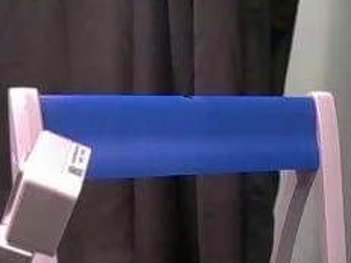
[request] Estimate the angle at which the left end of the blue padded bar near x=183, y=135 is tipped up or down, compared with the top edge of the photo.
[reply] 0 degrees
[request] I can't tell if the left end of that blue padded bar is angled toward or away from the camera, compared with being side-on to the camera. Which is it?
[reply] toward
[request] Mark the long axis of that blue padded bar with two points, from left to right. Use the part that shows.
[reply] x=42, y=136 and x=320, y=135
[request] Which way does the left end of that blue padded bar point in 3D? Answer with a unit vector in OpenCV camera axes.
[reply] (-0.93, 0.01, -0.38)
